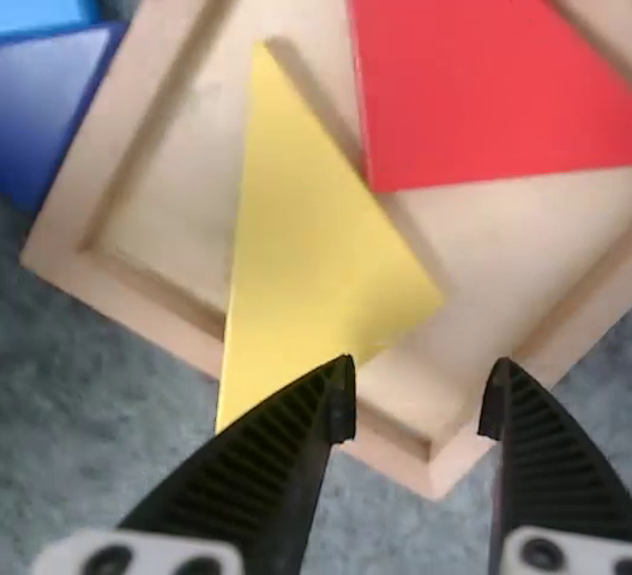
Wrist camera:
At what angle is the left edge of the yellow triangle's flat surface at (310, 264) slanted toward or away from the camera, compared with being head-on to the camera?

5 degrees away

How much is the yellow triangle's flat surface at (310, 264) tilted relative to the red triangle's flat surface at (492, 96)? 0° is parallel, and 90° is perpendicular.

2 degrees

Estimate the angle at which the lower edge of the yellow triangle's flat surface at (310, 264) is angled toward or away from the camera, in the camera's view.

19 degrees away

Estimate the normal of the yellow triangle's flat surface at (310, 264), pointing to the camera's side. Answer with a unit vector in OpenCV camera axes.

(-0.08, 0.37, -0.93)

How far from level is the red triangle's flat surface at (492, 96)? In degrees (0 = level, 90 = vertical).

3 degrees

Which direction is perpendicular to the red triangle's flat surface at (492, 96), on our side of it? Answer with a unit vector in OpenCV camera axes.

(-0.11, 0.36, -0.93)

